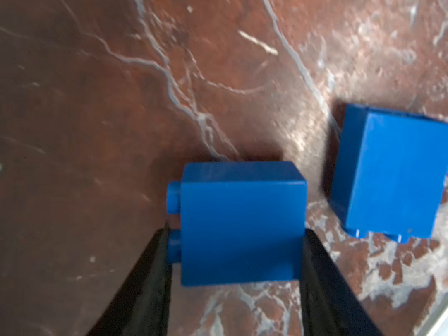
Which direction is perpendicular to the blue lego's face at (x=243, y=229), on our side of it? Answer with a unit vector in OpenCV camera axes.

[0.05, 0.36, -0.93]

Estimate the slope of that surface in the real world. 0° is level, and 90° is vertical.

3°

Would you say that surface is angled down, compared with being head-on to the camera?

yes

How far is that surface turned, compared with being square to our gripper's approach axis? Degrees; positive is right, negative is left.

6

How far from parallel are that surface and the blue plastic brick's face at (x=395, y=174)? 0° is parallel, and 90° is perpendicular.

2°

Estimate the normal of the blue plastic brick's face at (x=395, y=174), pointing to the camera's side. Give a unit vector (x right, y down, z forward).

[0.02, 0.38, -0.93]

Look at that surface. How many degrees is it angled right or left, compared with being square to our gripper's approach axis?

right by 4°

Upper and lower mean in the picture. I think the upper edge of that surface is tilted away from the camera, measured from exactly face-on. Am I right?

no

